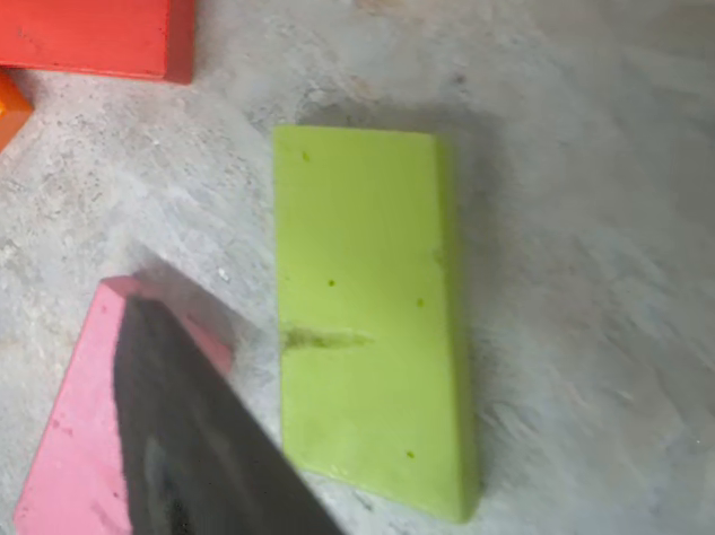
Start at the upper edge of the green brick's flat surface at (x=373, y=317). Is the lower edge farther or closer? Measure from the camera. Farther
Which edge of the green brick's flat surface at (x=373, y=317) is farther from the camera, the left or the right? Left
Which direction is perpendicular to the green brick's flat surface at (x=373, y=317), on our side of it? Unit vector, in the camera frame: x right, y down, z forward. (-0.26, 0.12, -0.96)
